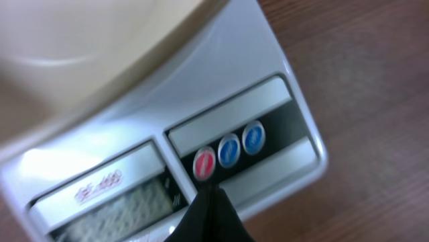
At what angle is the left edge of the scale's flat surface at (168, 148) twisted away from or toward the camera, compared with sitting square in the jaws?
7° toward the camera
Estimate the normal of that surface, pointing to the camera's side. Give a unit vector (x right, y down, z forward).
x=0.12, y=0.06, z=-0.99
